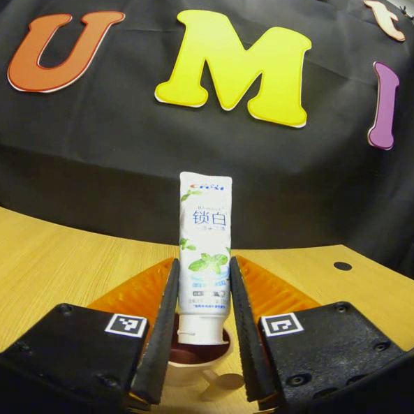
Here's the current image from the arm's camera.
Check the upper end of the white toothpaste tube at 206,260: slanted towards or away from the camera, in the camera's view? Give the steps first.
Ends: upper 211,173; lower 200,344
Axis, lower to upper (right, down, forward): (0.06, -0.90, 0.44)
Result: away
